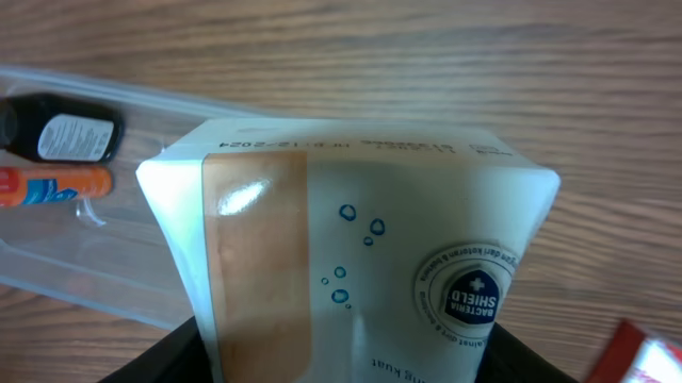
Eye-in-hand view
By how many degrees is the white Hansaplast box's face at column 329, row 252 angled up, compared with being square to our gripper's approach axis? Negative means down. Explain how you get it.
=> Normal (right, down, forward): (-0.04, 0.35, -0.93)
Fingers: (0.00, -0.42, 0.91)
Result: 4
